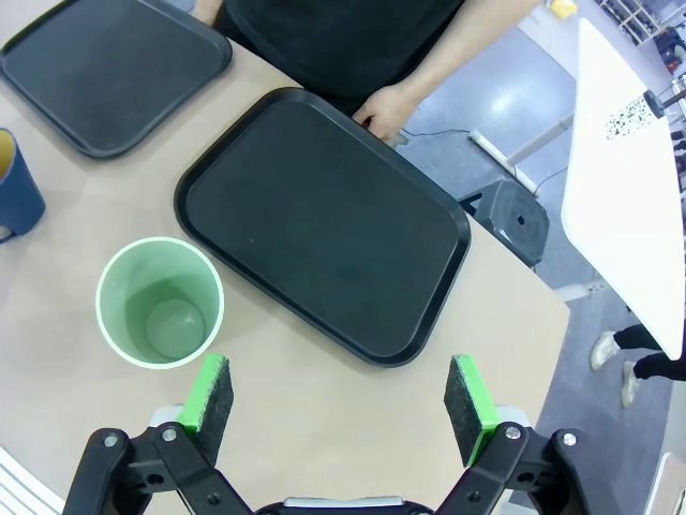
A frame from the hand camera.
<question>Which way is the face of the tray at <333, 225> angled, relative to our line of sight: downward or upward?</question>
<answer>Up</answer>
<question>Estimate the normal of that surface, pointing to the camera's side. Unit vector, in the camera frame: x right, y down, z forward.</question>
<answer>[0.34, -0.28, -0.90]</answer>
